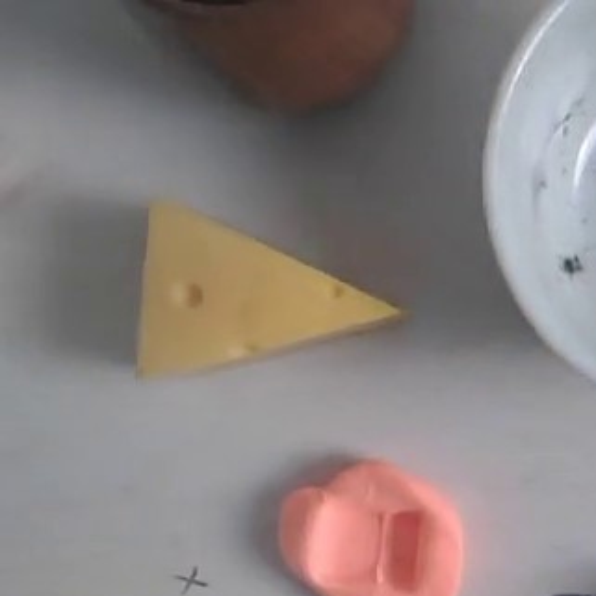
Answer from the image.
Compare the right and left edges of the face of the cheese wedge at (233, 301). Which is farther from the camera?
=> left
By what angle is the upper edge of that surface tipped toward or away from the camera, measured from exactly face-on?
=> 1° away
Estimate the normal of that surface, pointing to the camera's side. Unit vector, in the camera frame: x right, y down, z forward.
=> x=-0.18, y=-0.02, z=-0.98
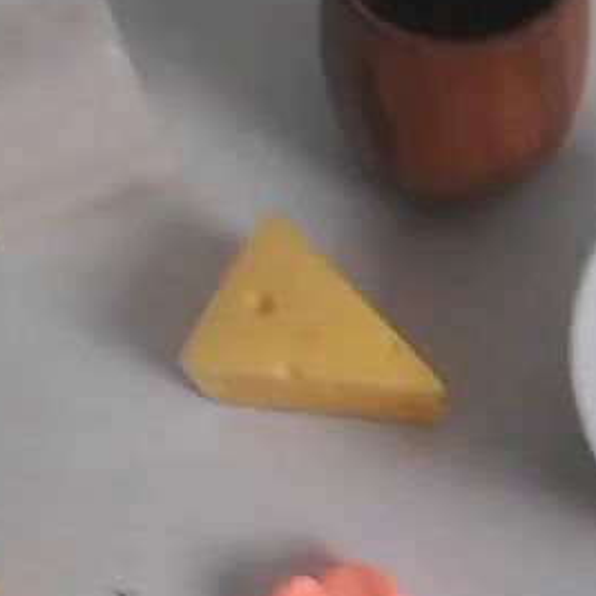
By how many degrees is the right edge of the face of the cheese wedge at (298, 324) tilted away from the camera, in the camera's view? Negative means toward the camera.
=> -6
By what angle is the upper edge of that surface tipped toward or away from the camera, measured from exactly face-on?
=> 18° away
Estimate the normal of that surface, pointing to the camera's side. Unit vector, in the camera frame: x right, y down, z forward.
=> x=-0.10, y=-0.33, z=-0.94
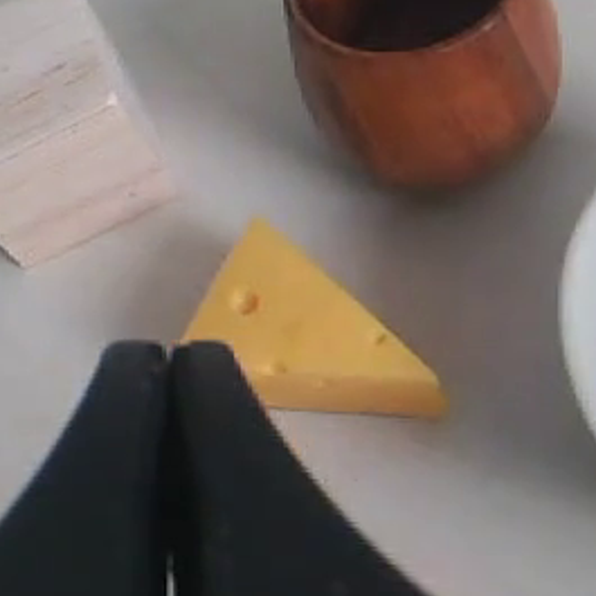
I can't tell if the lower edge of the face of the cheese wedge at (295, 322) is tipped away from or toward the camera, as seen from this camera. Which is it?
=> toward
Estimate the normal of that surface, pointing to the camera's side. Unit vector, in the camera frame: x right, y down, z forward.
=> x=-0.20, y=-0.35, z=-0.91
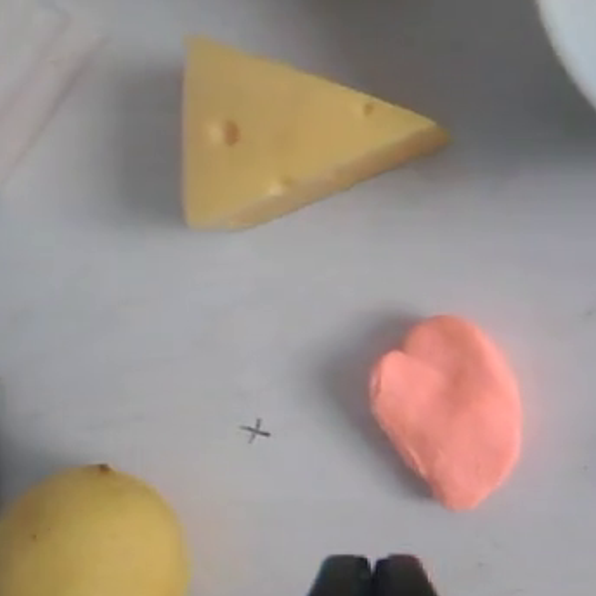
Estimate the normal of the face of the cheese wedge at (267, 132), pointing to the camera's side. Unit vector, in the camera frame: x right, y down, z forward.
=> x=-0.28, y=0.05, z=-0.96
